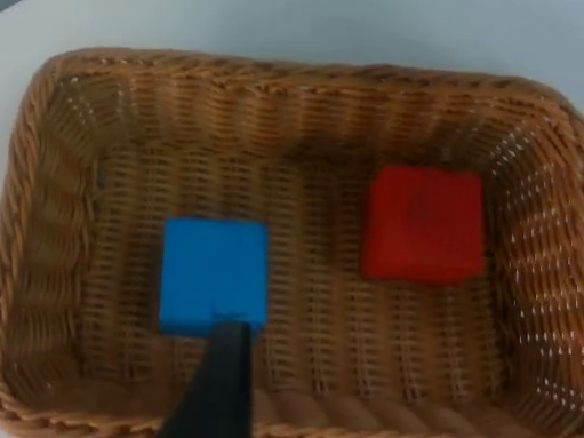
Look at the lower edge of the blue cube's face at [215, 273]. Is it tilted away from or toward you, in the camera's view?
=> toward
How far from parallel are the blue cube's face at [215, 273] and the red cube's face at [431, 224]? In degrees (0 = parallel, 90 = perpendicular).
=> 2°
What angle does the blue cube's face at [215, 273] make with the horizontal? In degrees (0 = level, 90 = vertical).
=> 3°
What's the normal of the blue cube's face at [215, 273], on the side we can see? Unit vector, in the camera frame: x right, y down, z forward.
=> x=0.17, y=-0.31, z=-0.94
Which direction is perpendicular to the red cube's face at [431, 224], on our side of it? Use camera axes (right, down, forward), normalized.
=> x=0.13, y=-0.29, z=-0.95
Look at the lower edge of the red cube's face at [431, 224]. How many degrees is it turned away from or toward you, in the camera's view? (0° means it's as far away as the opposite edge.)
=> toward by 18°
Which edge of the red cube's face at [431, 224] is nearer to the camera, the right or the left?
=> left
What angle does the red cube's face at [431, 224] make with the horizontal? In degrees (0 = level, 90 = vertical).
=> 4°
